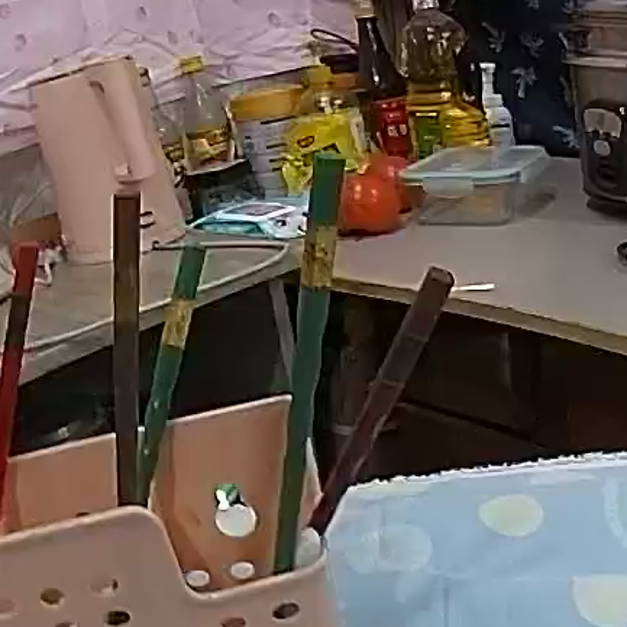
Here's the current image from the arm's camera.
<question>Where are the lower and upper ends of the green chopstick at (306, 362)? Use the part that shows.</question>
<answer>(279, 574) and (330, 151)</answer>
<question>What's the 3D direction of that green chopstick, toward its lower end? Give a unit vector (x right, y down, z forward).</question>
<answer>x=-0.11, y=0.92, z=0.38</answer>
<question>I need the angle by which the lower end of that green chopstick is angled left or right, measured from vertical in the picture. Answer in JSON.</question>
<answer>{"direction": "left", "degrees": 7}</answer>
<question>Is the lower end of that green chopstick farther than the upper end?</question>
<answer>yep</answer>
